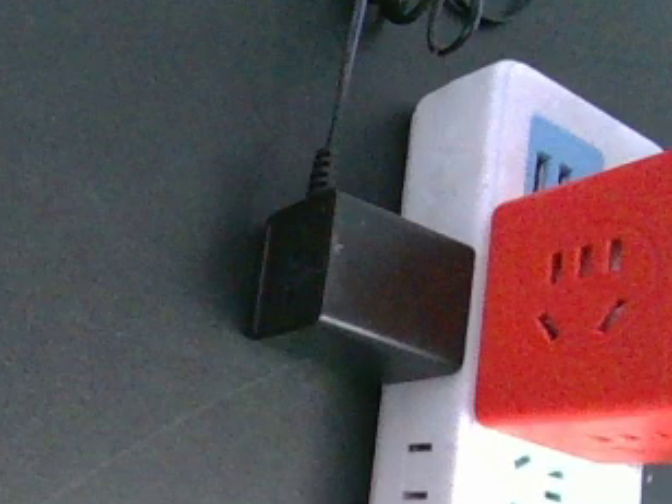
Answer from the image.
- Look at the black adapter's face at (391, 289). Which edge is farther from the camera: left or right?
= Right
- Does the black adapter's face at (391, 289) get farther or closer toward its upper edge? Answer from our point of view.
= Farther
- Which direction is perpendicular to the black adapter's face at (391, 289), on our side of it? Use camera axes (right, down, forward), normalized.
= x=0.70, y=-0.22, z=-0.68
